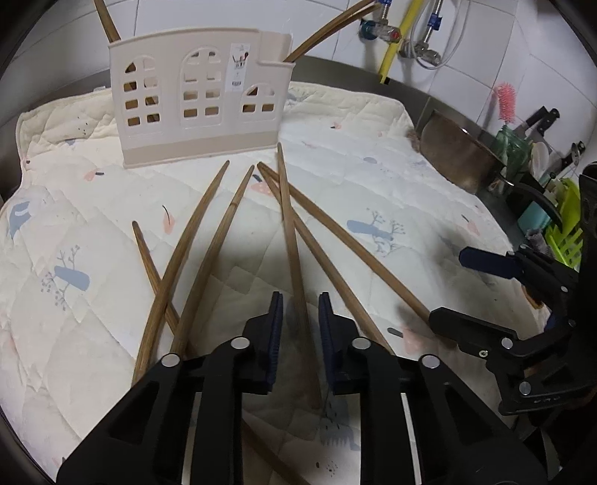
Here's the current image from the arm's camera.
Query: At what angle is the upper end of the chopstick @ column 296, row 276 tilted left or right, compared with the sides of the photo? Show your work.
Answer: Ends: upper column 278, row 142; lower column 317, row 409
Result: Left by 8°
